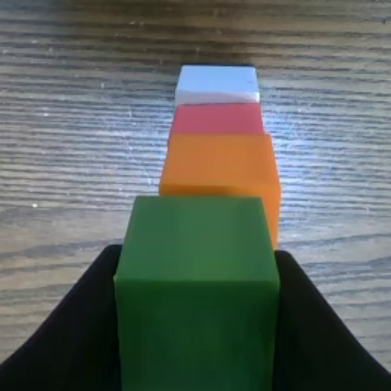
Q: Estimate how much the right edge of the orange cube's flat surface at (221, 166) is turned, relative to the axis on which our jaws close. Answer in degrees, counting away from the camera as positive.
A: -2
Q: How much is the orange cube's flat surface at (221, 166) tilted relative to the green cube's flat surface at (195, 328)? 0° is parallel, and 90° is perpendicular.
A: 74 degrees.
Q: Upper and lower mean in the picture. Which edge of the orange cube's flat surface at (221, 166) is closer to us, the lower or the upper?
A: Lower.
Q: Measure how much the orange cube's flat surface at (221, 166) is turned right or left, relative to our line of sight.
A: 0 degrees.
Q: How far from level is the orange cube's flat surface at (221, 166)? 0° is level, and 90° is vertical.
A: 85 degrees.
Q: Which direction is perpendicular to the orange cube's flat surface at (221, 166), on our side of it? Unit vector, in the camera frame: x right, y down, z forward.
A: [-0.02, -0.80, -0.60]
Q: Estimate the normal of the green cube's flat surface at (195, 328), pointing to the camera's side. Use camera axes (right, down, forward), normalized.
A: [-0.02, 0.36, -0.93]
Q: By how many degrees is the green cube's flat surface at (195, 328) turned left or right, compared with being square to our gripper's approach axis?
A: 0 degrees.
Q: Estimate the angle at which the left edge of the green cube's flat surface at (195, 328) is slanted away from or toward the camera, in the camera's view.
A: Away by 1 degree.
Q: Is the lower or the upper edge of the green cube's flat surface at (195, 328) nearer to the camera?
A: Upper.
